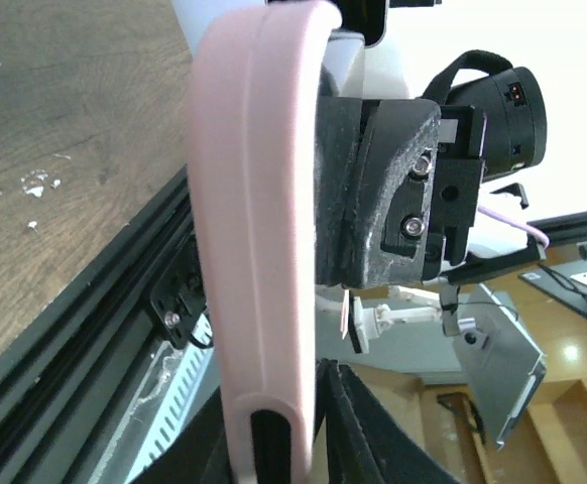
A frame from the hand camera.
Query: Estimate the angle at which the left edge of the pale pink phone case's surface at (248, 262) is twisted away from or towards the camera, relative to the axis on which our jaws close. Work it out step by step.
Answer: Normal (right, down, forward): (-0.18, 0.29, -0.94)
Line between the fingertips: (1.00, -0.01, 0.01)
Result: 11° away
